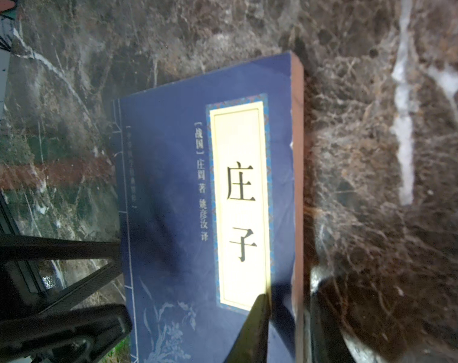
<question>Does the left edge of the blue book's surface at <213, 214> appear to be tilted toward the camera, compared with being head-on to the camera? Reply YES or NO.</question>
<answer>NO</answer>
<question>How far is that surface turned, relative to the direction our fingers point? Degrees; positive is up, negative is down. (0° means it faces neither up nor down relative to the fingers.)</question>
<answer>21</answer>
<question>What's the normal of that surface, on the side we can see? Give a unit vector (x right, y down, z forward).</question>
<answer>x=-0.65, y=0.07, z=-0.76</answer>
